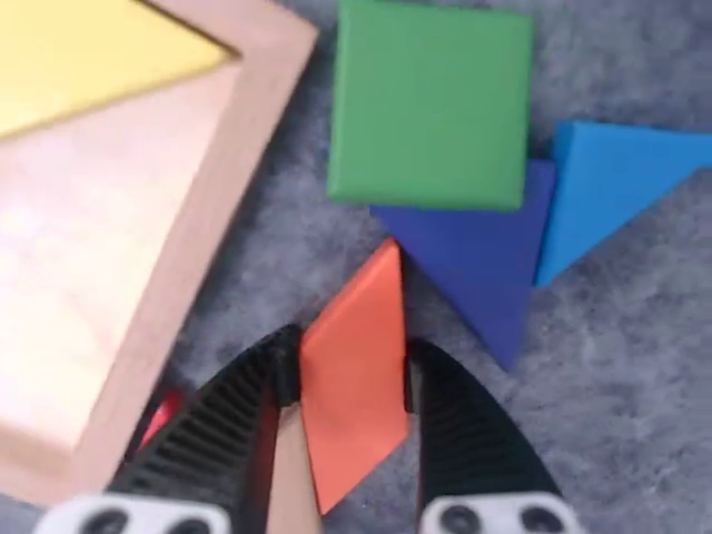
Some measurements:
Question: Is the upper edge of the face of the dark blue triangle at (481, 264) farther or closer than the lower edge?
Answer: Closer.

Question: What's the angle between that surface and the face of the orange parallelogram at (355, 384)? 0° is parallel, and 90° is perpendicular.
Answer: 4 deg.

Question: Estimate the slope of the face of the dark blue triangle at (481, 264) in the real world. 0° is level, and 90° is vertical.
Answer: 1 deg.

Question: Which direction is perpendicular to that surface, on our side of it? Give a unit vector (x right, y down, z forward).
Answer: (0.06, 0.32, -0.94)

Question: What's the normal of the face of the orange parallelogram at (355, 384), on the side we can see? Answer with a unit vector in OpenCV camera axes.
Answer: (0.04, 0.39, -0.92)

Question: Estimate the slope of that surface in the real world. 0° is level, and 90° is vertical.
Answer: 4 deg.

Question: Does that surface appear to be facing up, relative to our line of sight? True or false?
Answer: False.

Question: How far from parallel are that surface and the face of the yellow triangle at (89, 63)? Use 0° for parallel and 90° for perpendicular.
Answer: 2 deg.

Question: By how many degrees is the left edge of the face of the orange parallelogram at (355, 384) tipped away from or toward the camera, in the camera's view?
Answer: Toward by 3 deg.

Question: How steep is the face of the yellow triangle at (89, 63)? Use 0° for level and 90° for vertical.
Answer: 2 deg.

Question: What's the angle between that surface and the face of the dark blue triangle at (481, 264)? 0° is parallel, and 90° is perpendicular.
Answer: 2 deg.

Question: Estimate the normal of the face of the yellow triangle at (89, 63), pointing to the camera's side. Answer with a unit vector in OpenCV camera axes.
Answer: (0.07, 0.36, -0.93)

